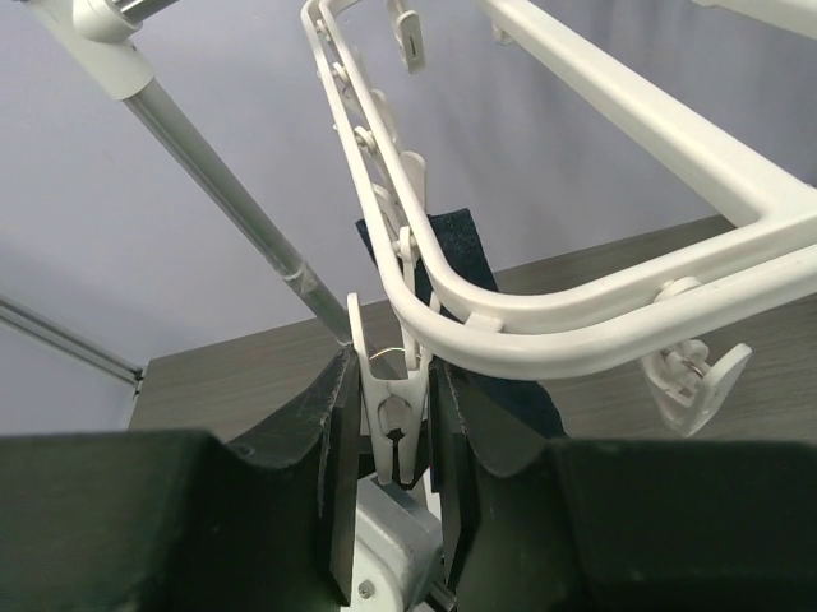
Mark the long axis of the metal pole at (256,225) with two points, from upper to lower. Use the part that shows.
(140,88) and (353,340)

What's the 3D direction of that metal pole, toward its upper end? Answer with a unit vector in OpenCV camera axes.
[-0.32, -0.54, -0.78]

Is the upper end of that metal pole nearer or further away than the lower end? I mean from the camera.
nearer

